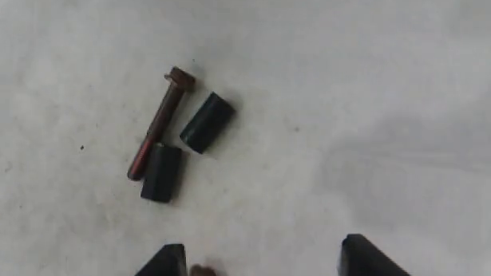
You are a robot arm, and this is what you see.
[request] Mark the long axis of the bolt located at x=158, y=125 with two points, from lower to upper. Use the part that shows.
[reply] x=130, y=179 and x=186, y=72
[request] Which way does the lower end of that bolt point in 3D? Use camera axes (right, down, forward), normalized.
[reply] [-0.45, 0.89, -0.07]
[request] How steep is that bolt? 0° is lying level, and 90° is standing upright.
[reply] 1 degree
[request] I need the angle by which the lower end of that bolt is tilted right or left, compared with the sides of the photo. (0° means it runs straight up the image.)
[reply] 27 degrees left
